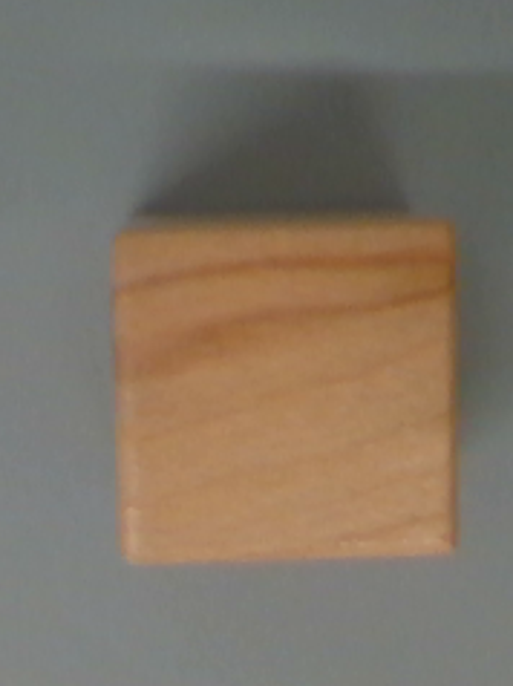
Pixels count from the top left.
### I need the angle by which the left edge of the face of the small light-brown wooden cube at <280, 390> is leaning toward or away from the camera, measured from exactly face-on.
toward the camera by 2 degrees

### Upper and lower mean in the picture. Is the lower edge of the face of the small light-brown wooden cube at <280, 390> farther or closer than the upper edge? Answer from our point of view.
farther

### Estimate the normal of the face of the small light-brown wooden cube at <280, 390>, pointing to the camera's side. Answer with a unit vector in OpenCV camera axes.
(0.03, 0.11, -0.99)

